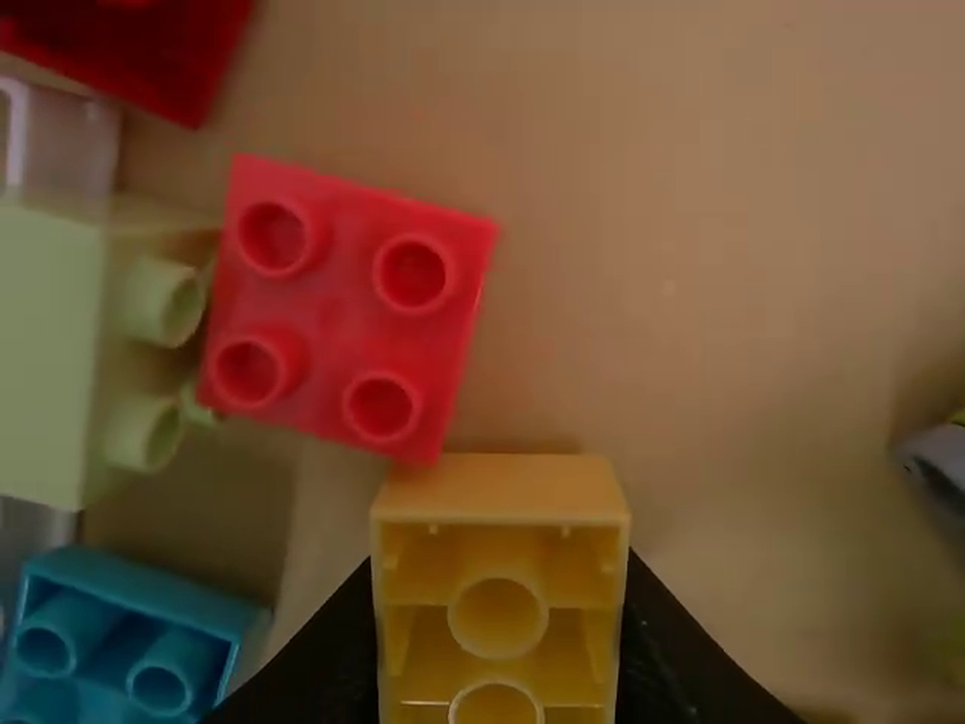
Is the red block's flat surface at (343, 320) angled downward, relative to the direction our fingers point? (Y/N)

N

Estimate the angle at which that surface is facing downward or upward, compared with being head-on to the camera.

8° down

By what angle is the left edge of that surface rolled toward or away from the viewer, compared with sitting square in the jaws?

1° away

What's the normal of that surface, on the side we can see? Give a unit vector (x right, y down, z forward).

(-0.04, 0.19, -0.98)

